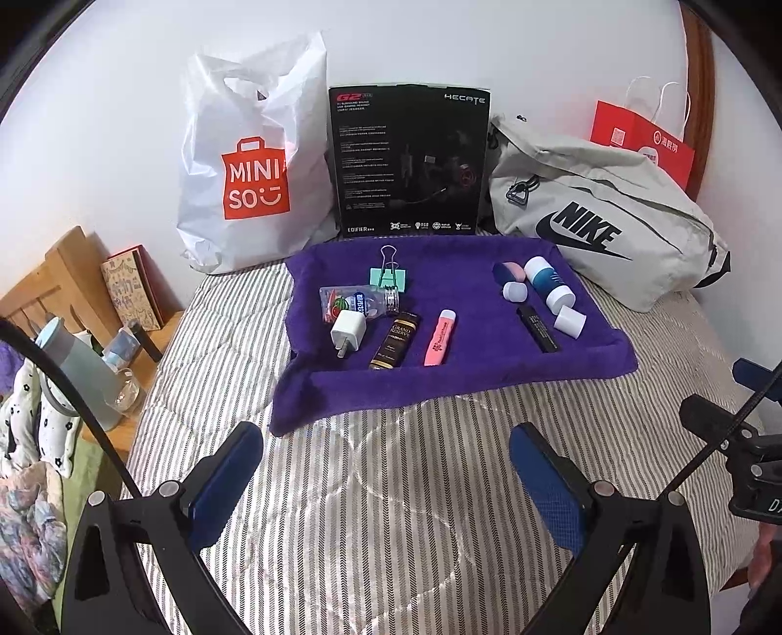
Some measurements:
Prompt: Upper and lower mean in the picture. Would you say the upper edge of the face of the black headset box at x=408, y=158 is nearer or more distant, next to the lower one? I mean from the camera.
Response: Nearer

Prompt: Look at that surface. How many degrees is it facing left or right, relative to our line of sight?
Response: 6° right

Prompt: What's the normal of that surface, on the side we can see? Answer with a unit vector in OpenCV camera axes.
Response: [0.05, 0.69, -0.72]

